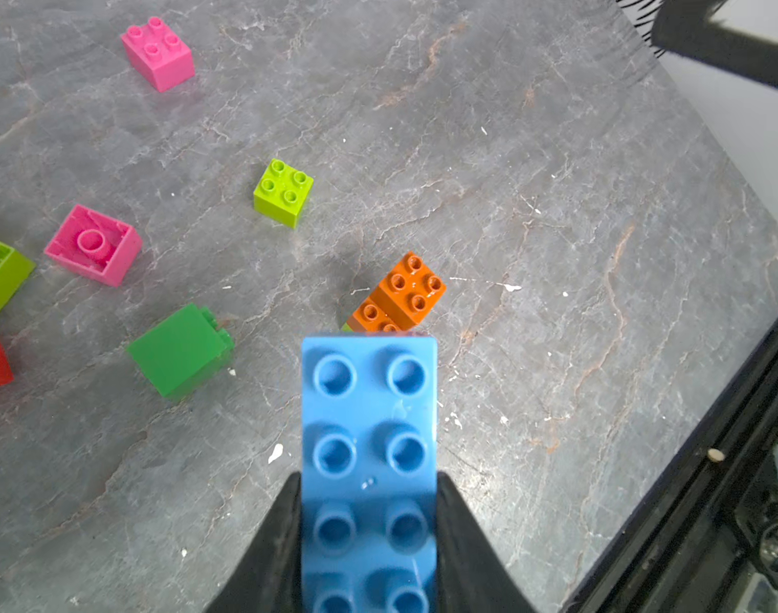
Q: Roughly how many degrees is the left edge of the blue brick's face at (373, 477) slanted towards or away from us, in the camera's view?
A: towards by 3°
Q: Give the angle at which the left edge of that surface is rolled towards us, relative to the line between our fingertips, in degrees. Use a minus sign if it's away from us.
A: 2
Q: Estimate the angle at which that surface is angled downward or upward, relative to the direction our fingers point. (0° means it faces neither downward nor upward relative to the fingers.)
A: up by 31°
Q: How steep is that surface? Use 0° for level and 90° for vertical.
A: 19°
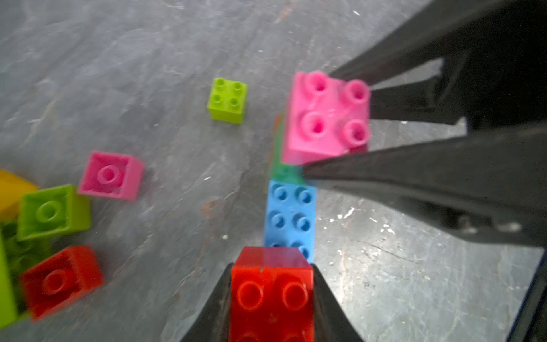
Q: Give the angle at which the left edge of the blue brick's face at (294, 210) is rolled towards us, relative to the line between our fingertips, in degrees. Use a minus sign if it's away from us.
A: 6
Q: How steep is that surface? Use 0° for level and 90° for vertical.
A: 4°
